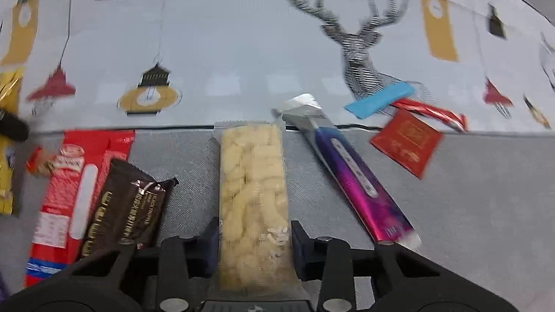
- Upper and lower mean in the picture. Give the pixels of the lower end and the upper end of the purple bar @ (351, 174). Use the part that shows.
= (405, 254) and (292, 96)
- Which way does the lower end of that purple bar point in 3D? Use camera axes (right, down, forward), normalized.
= (0.46, 0.74, -0.49)
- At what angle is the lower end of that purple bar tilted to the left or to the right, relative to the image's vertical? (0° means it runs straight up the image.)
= Right by 36°.
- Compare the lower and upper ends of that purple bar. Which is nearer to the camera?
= Lower.
